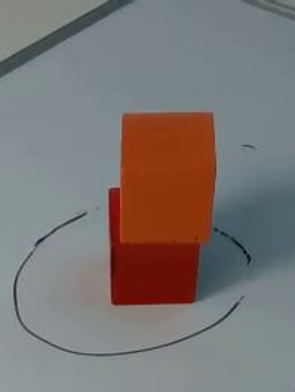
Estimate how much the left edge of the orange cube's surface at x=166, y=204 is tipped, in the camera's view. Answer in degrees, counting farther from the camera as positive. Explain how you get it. Normal (right, down, forward): [0.02, 0.59, -0.81]
Result: -3
